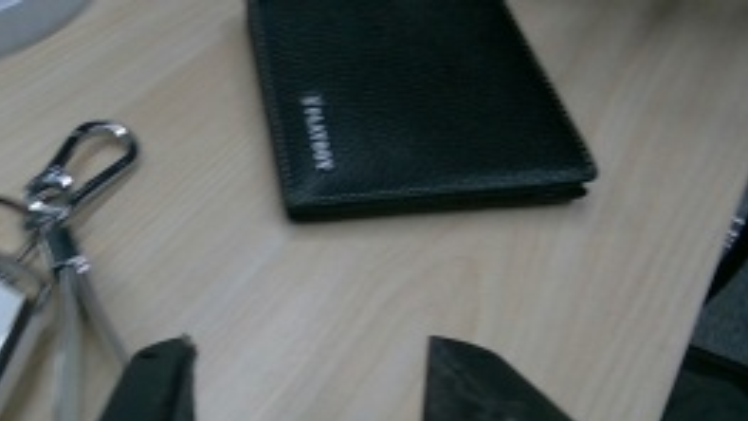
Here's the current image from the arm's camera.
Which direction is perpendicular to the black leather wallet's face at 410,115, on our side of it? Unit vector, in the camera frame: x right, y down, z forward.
x=0.16, y=-0.67, z=-0.72

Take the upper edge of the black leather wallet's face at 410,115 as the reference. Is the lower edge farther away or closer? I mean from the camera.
Closer

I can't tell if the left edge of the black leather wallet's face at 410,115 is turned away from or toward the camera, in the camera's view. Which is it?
Toward

